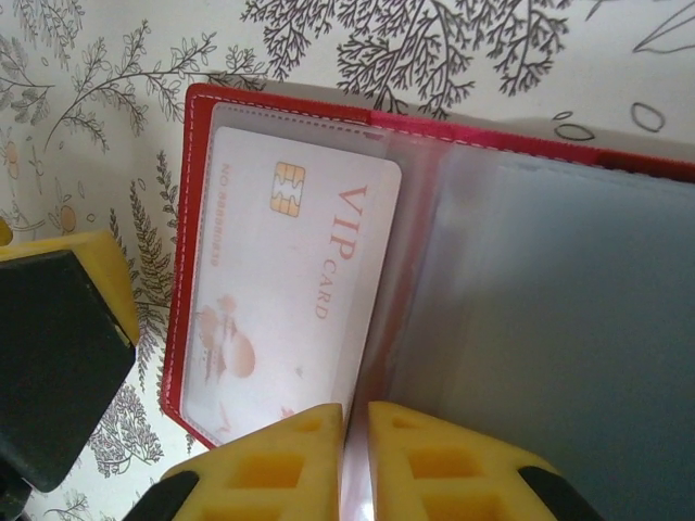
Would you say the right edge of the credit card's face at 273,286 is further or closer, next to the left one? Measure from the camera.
closer
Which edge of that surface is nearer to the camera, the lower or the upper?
upper
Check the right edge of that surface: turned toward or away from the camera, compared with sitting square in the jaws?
toward
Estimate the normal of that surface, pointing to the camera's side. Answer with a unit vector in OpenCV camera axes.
(-0.53, 0.13, -0.84)
